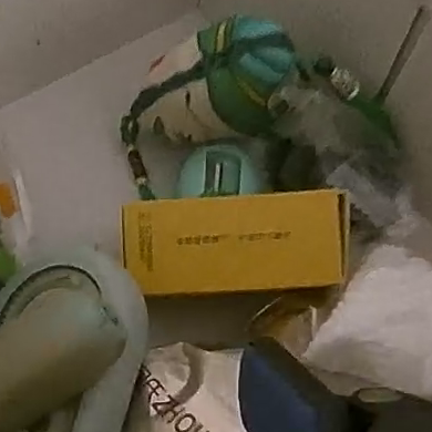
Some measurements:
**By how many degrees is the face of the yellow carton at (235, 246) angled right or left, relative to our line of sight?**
2 degrees right

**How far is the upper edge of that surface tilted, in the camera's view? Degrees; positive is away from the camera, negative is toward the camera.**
7

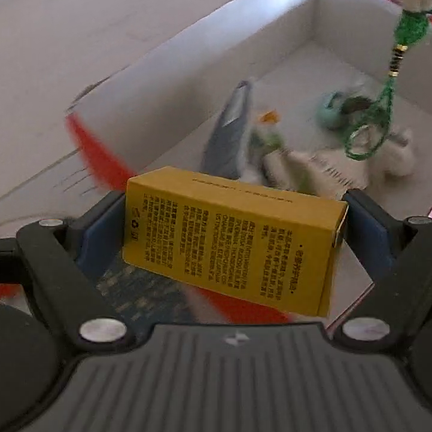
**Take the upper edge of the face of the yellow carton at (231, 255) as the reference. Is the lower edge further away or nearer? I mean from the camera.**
Further away

